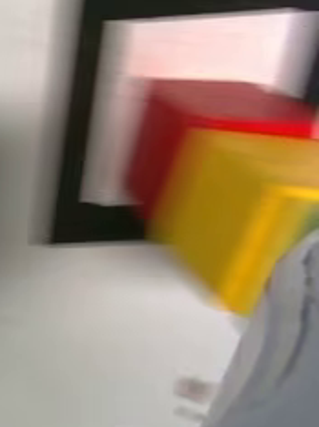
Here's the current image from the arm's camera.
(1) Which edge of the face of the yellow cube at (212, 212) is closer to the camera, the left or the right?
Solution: Right
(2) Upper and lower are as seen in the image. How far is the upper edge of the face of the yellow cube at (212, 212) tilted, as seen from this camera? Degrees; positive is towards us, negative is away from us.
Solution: -5
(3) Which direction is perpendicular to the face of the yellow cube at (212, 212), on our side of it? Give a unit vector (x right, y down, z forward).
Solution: (-0.89, -0.04, -0.44)
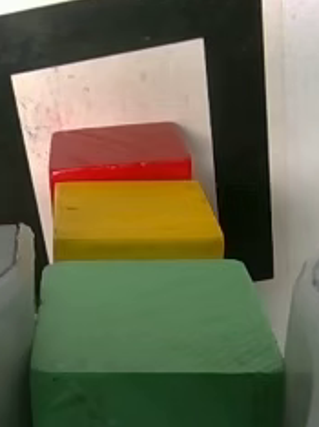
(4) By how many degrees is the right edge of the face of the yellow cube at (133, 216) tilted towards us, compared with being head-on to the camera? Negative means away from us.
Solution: 0
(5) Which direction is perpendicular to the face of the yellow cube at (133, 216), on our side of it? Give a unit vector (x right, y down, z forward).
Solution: (0.02, -0.91, -0.42)
